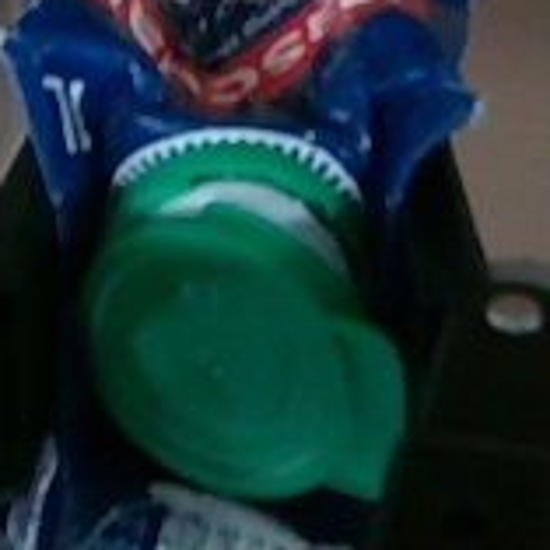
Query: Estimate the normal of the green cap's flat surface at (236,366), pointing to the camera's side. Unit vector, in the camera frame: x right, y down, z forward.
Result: [-0.13, 0.47, -0.87]
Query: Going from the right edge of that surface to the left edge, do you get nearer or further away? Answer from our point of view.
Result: further away
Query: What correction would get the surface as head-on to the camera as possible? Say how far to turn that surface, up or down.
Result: turn it 32° up
